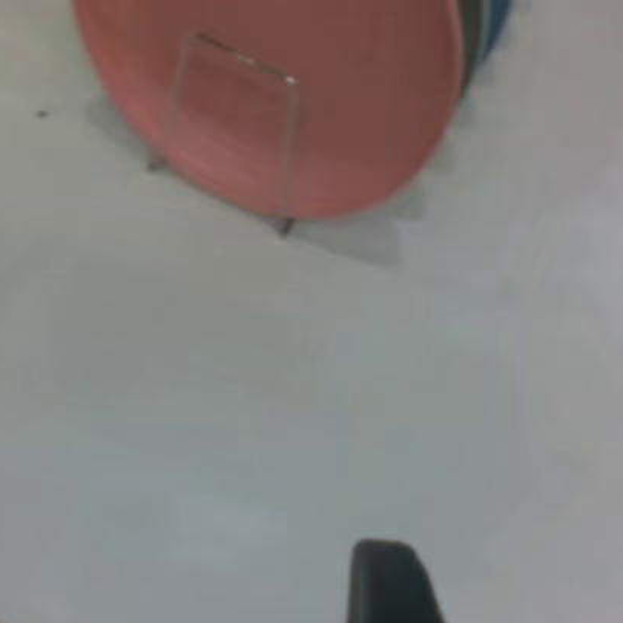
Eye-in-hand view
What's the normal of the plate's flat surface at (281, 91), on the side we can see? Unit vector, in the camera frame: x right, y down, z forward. [-0.42, 0.71, -0.57]
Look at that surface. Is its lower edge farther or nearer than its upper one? Farther
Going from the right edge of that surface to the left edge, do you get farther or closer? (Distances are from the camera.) Farther
